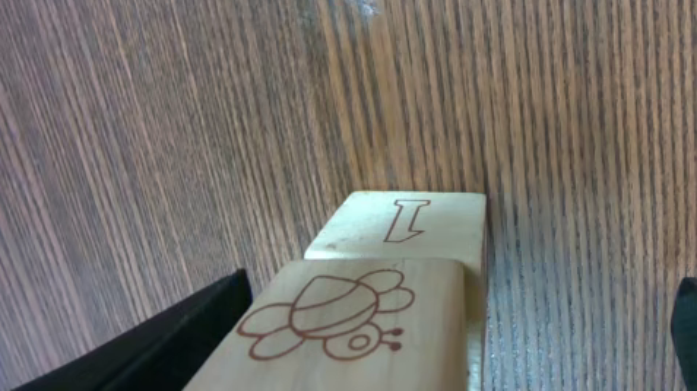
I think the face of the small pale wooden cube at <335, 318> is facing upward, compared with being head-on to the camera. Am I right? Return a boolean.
True

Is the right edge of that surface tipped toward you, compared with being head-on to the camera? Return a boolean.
True

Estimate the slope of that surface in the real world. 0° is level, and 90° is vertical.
88 degrees

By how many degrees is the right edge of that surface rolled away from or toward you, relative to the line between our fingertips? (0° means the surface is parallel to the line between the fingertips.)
Toward by 3 degrees

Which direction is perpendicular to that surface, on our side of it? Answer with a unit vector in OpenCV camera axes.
(-0.13, -0.91, -0.40)

